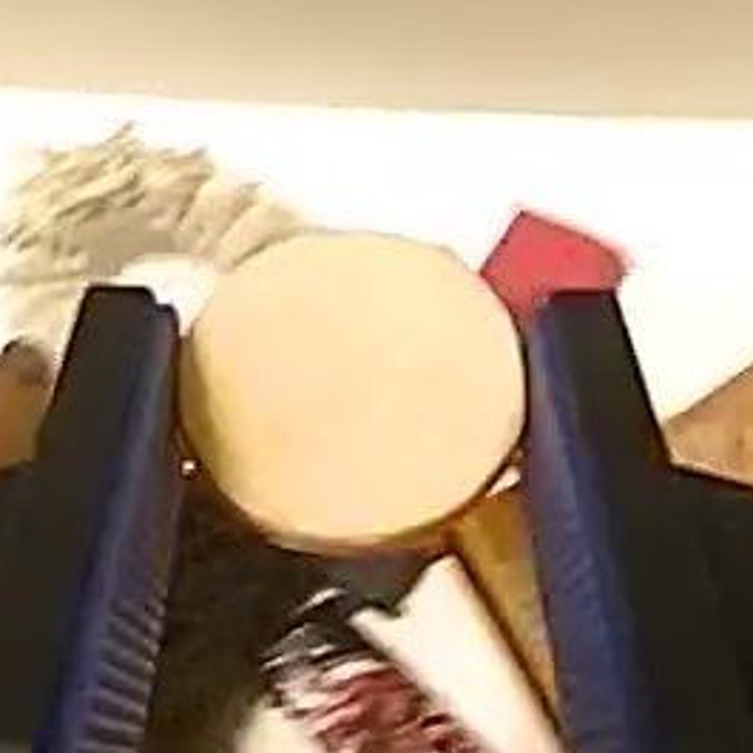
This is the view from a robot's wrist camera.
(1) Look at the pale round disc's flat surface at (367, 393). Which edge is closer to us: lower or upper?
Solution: Lower.
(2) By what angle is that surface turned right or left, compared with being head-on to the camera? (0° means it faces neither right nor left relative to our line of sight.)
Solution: 2° right.
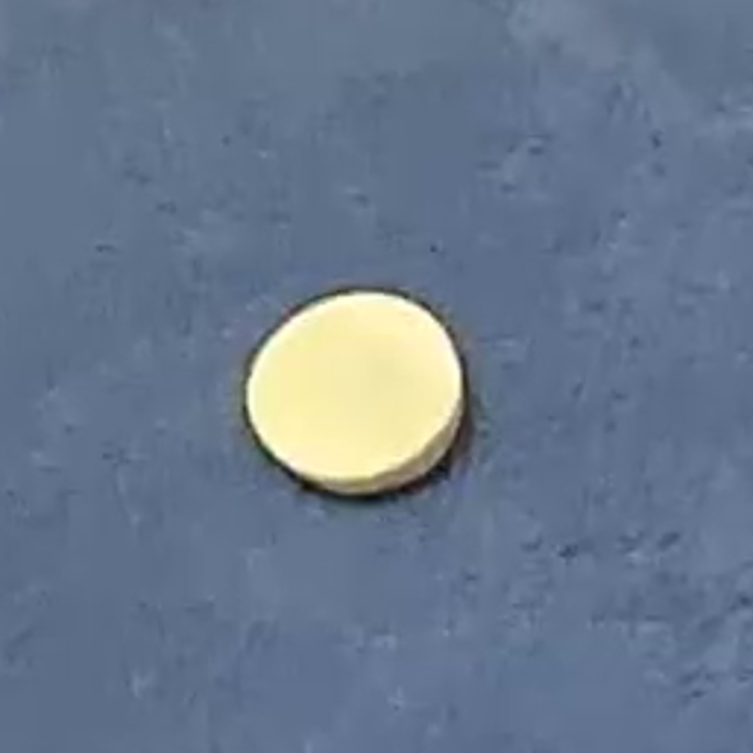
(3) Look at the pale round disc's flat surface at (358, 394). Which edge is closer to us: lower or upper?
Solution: Lower.
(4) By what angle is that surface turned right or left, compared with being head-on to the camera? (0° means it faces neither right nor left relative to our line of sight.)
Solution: 14° left.
